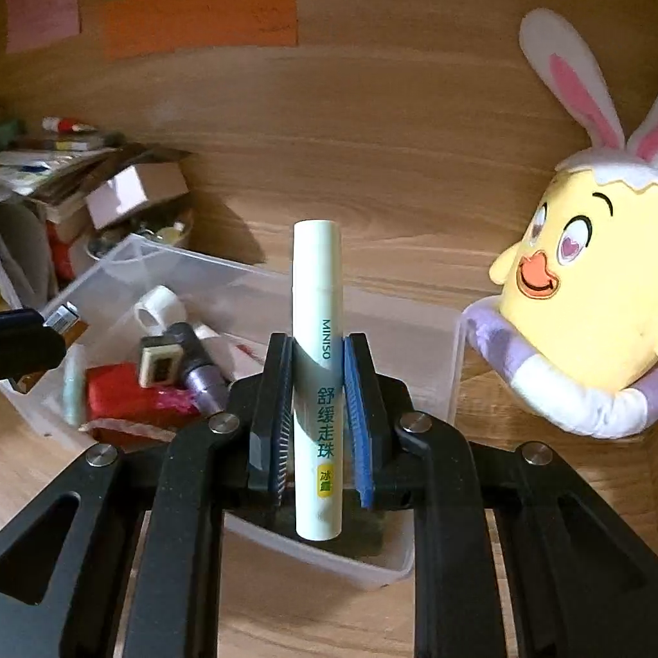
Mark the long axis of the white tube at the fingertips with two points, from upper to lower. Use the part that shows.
(x=317, y=220) and (x=320, y=540)
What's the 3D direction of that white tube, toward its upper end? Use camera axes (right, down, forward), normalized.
(-0.02, -1.00, 0.06)
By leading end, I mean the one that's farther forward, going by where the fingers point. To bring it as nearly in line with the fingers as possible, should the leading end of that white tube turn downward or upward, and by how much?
Turn it down by 60°
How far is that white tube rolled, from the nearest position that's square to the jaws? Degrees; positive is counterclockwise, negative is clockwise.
1
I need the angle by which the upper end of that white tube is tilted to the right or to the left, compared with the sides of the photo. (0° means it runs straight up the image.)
Left by 1°
